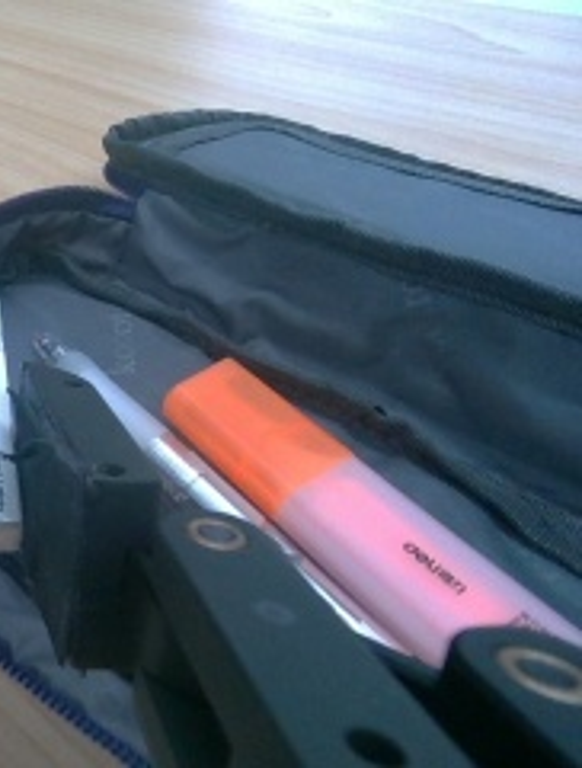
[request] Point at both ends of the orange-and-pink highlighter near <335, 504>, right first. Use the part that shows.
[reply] <525, 679> and <191, 370>
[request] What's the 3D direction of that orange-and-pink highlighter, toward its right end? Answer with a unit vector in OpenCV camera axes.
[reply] [0.68, 0.64, -0.36]
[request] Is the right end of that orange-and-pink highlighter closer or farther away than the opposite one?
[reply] closer
